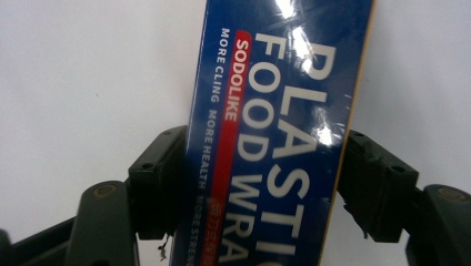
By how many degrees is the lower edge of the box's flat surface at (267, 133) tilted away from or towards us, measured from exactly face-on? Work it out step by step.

Normal (right, down, forward): x=0.00, y=0.09, z=-1.00
Result: Away by 5°.

